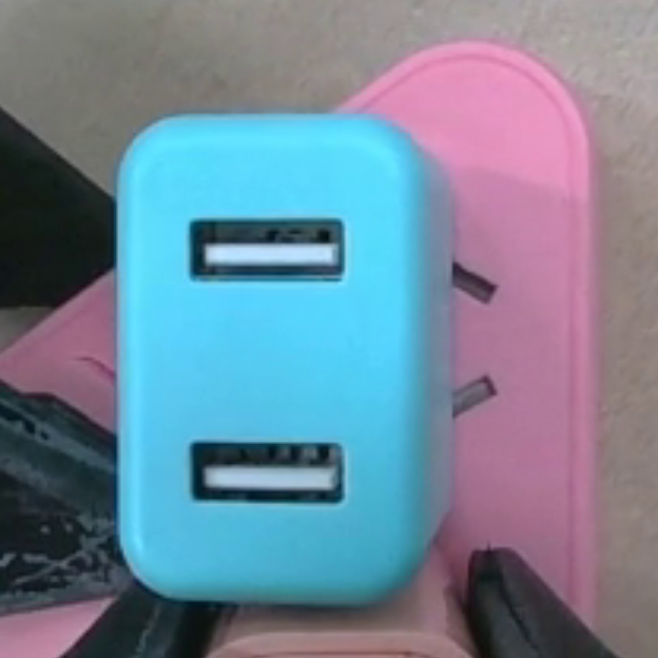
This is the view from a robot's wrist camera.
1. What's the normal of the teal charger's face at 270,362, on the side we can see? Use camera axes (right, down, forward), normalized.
[-0.10, 0.03, -0.99]
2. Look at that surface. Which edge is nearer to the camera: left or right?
the right edge
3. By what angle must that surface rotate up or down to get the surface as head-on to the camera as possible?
turn it up by 3 degrees
